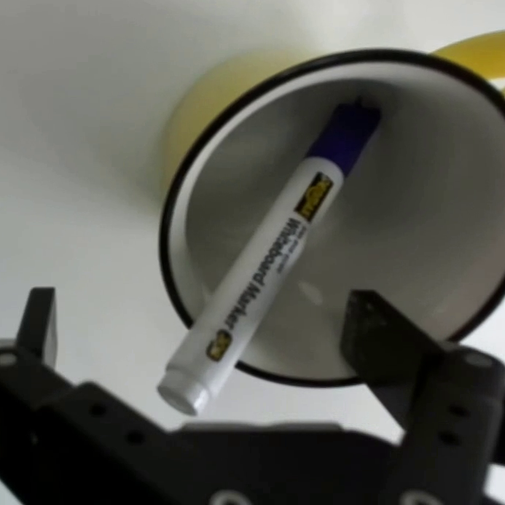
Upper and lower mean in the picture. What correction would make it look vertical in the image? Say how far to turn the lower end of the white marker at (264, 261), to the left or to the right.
Turn it 31 degrees to the right
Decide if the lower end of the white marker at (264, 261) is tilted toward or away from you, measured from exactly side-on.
Toward me
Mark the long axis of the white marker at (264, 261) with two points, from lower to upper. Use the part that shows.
(176, 409) and (360, 102)
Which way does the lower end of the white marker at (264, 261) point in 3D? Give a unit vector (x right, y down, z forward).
[-0.43, 0.72, -0.55]
